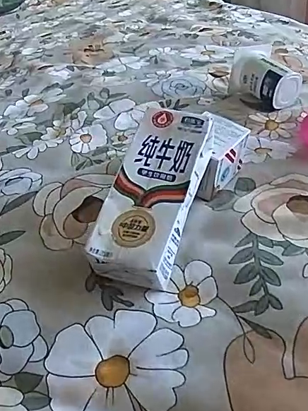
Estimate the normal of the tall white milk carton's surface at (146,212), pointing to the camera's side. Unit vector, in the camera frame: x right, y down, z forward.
(-0.13, -0.53, -0.83)
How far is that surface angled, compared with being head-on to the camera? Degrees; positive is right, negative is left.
-10
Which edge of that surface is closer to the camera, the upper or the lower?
The lower edge.
